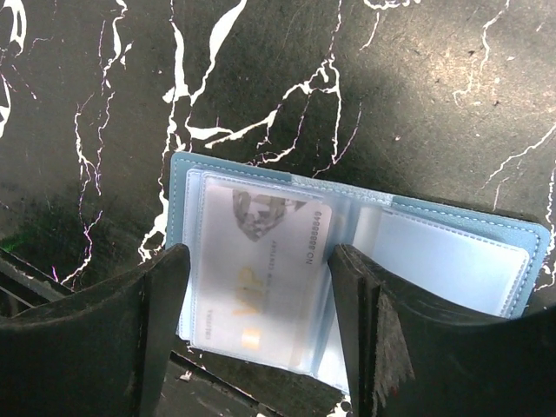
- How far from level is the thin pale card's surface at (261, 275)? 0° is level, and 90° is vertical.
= 1°.
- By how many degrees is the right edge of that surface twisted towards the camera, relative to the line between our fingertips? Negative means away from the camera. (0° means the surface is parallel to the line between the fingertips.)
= 16
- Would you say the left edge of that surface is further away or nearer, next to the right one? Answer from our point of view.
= Further away.
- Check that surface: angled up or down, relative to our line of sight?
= Down.
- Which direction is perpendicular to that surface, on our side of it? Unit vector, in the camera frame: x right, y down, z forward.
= [-0.24, 0.29, -0.93]
